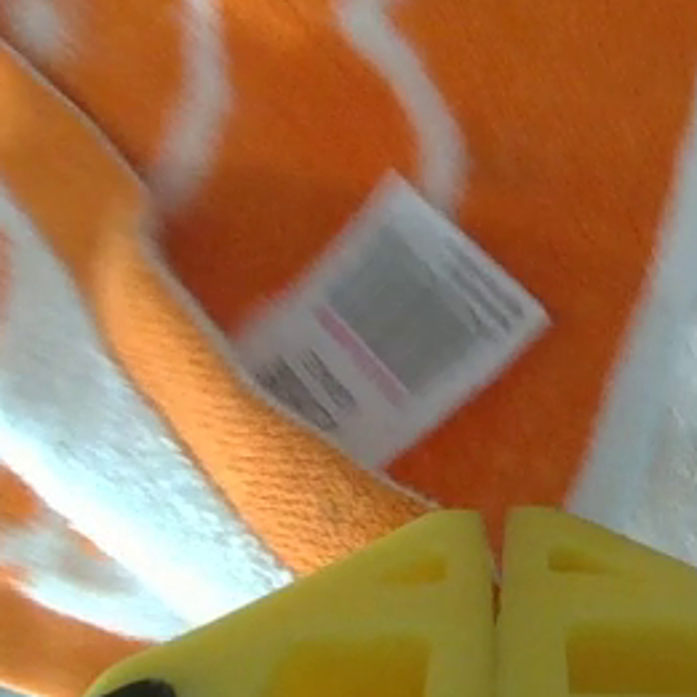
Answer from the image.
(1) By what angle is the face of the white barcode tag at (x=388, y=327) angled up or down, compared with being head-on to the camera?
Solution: 5° down
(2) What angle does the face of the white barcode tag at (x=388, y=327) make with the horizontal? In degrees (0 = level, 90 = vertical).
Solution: 2°
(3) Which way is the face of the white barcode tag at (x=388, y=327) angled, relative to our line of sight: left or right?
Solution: left
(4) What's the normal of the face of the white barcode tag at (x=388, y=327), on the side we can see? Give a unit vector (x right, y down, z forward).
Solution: [-0.34, 0.11, -0.93]
